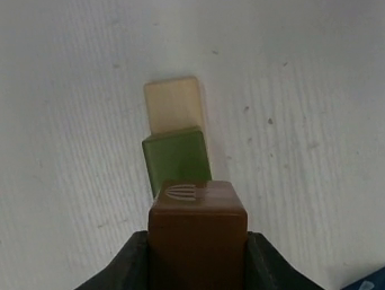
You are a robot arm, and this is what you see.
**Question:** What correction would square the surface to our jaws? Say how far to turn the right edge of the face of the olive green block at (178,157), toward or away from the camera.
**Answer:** turn it 2 deg toward the camera

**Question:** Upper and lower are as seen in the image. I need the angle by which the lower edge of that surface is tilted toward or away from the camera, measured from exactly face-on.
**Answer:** 1 deg away

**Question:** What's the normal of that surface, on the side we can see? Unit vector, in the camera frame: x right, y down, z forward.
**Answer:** [0.01, 0.00, -1.00]

